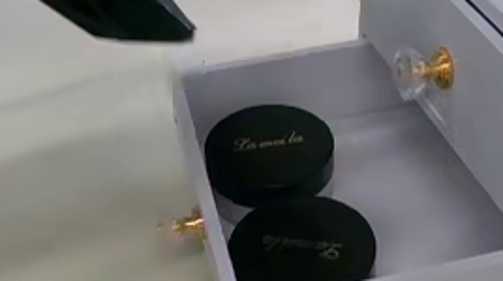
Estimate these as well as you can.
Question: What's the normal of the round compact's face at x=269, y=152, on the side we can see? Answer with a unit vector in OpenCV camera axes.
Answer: [-0.03, -0.74, -0.68]

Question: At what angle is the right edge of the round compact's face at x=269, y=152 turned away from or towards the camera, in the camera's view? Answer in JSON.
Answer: {"direction": "towards", "degrees": 1}

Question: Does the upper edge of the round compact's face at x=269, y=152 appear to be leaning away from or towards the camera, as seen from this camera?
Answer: Away.

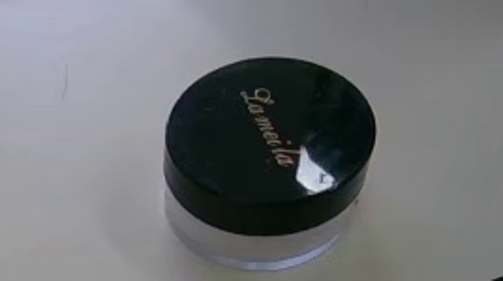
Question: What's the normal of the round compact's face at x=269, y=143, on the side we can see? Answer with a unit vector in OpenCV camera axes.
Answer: [0.10, -0.68, -0.72]

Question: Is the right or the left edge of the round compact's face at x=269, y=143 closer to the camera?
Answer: Left.

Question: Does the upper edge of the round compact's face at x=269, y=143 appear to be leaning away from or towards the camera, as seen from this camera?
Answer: Away.

